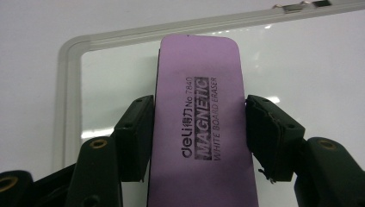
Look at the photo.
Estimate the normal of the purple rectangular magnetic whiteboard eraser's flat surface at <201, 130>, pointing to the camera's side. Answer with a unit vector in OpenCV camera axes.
x=0.04, y=-0.40, z=-0.92

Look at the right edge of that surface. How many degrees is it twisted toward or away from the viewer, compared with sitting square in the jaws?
Away by 2°.

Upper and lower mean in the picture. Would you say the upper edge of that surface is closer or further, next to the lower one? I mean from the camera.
Further.

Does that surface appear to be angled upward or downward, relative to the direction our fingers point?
Up.

